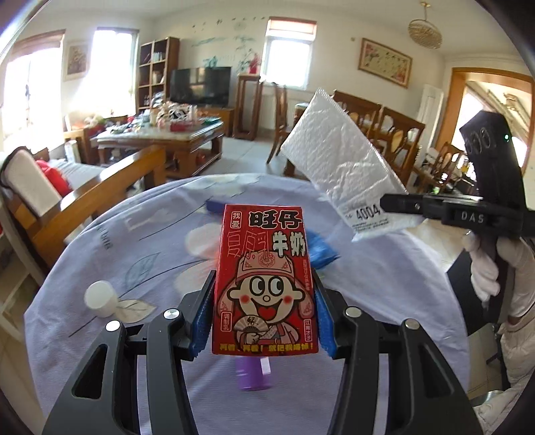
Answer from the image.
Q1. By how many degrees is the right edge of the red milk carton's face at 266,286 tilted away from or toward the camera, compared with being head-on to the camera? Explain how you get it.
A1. Normal (right, down, forward): [0.04, -0.62, -0.78]
Result: Away by 2 degrees.

